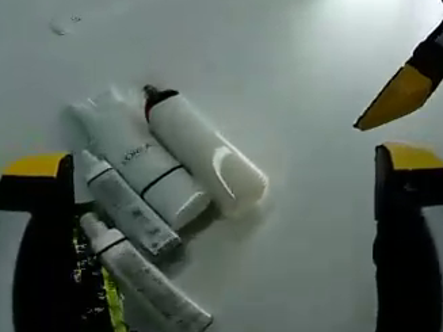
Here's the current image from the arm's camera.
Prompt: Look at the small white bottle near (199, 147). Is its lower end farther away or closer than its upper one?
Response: Closer.

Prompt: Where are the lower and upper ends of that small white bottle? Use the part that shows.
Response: (257, 202) and (145, 87)

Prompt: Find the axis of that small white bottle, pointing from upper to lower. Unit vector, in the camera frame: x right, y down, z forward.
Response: x=0.65, y=0.67, z=-0.36

